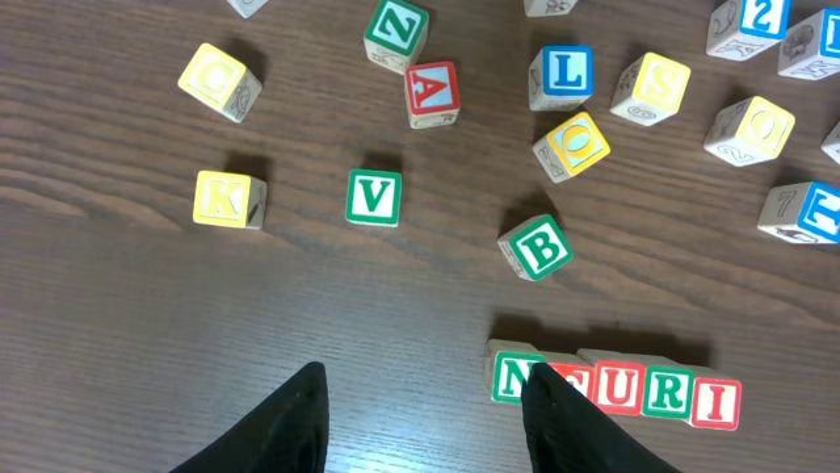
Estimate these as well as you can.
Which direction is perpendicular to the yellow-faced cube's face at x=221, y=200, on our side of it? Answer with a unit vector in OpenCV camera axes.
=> (0.04, 0.00, -1.00)
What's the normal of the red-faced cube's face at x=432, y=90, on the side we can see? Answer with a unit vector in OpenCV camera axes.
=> (0.02, 0.00, -1.00)
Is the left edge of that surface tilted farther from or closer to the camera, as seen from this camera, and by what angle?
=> 3 deg closer to the camera
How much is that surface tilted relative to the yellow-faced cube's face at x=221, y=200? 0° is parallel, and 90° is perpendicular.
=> 1 deg
